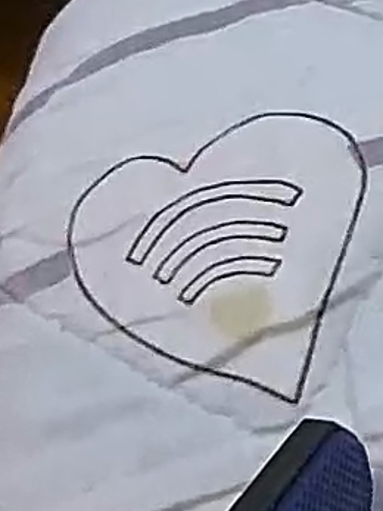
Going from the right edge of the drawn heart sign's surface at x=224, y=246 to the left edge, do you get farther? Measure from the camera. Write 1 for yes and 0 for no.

1

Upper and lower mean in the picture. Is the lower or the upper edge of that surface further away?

the upper edge

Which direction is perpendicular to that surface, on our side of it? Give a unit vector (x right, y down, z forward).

x=-0.38, y=-0.62, z=-0.69

